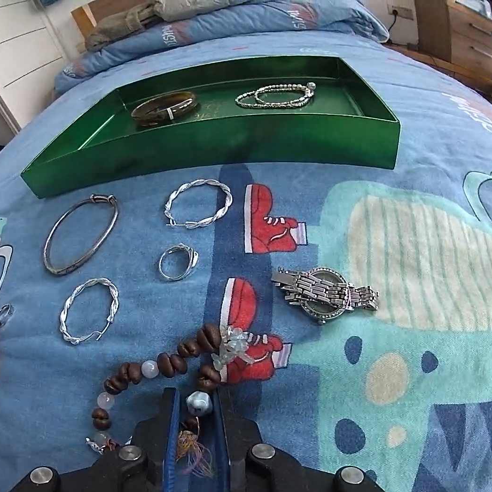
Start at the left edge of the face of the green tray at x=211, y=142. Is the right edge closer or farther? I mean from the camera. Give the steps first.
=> Normal (right, down, forward): [-0.14, 0.72, -0.68]
Result: closer
